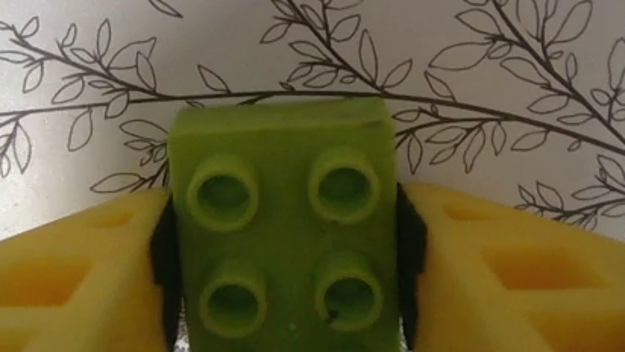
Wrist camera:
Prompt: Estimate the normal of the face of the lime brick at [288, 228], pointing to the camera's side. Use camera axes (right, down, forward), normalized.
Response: [0.03, 0.42, -0.91]

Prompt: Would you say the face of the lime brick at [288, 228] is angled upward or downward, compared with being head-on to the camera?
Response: Down.

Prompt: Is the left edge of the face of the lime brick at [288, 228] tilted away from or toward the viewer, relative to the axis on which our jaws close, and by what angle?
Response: 1° away.

